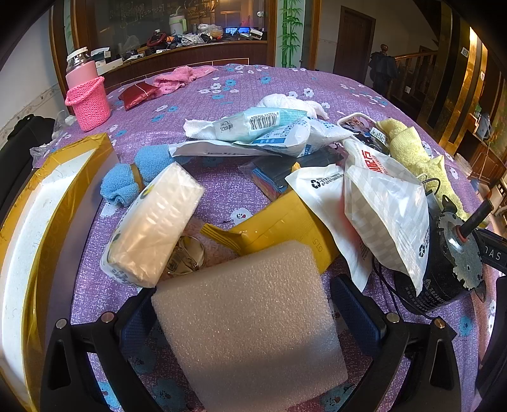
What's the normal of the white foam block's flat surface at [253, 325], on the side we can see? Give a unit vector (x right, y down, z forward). [0.06, -0.40, -0.91]
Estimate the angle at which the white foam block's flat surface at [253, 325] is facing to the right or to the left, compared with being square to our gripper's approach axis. 2 degrees right.
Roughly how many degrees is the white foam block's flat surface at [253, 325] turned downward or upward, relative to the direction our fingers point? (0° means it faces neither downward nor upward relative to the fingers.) 35 degrees up.
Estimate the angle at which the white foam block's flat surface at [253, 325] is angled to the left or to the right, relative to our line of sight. 3 degrees right.
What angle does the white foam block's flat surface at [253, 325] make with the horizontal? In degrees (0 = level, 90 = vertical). 16 degrees.
